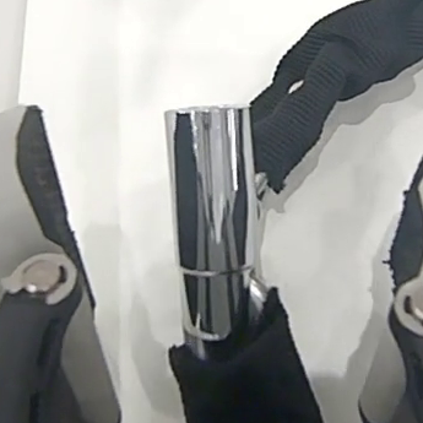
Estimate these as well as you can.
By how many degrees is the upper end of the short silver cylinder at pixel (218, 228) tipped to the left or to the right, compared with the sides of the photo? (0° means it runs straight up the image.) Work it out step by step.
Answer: Ends: upper (213, 107); lower (222, 355)
Result: 2 degrees left
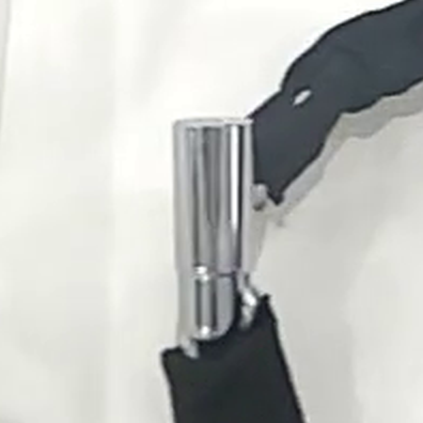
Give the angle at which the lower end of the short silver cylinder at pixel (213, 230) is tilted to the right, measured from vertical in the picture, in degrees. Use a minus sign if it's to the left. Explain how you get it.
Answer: Ends: lower (216, 348); upper (210, 116)
Result: 1
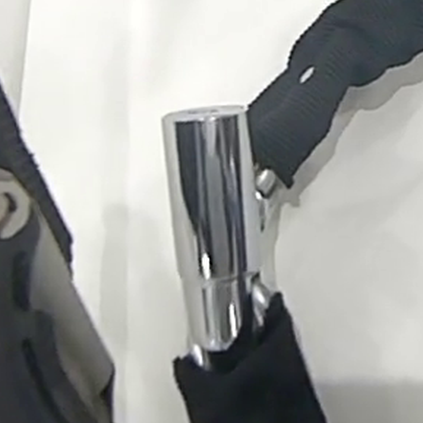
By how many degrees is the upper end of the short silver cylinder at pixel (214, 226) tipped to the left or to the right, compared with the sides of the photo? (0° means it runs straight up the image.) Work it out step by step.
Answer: Ends: upper (197, 108); lower (232, 351)
Result: 8 degrees left
